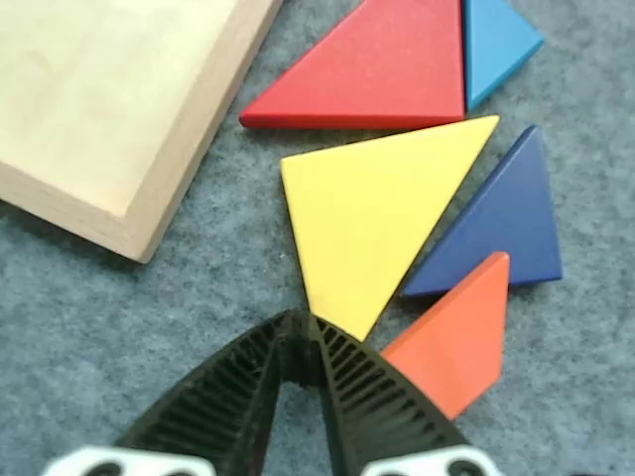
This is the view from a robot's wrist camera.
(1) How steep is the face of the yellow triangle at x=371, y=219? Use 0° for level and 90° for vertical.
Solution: 1 deg
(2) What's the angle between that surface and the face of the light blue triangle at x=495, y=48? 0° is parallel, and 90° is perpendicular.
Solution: 1 deg
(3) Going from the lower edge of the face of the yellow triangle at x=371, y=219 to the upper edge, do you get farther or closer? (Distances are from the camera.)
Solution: farther
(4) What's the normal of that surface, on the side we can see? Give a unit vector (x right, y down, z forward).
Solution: x=0.01, y=-0.10, z=-0.99
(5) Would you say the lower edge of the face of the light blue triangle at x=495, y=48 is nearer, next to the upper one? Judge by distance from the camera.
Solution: yes
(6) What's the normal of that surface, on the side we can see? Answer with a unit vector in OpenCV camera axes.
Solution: x=0.02, y=-0.12, z=-0.99
